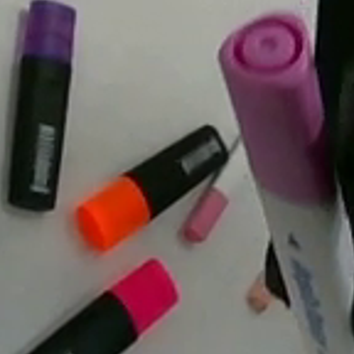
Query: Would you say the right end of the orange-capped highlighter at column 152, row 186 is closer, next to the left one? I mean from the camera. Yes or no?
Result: No.
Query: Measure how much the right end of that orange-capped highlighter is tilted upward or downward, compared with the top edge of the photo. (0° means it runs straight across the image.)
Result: 34 degrees upward.
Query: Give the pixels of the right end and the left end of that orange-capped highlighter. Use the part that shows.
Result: column 223, row 139 and column 81, row 235
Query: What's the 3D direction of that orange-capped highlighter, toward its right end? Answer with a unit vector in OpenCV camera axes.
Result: x=0.62, y=-0.41, z=0.67
